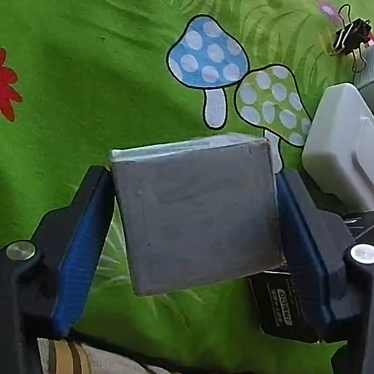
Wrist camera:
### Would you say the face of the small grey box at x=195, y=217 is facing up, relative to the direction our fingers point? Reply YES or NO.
YES

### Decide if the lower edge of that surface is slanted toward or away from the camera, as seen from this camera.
Away

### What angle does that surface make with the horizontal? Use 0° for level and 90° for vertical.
27 deg

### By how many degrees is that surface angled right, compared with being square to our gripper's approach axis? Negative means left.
8

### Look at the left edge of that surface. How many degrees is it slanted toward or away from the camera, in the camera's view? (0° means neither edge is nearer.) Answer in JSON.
{"direction": "toward", "degrees": 10}

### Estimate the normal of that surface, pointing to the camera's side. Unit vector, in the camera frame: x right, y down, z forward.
(0.14, 0.18, -0.97)

